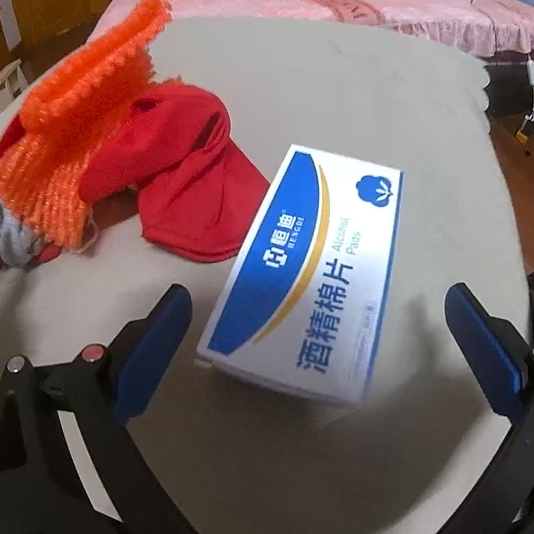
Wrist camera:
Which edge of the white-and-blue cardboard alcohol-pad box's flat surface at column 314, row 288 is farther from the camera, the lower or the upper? Upper
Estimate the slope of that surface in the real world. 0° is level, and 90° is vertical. 1 degree
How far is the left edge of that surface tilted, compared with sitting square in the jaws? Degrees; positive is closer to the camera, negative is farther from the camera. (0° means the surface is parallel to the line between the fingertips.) 3
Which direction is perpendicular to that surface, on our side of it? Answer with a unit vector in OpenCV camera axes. x=-0.08, y=-0.45, z=-0.89
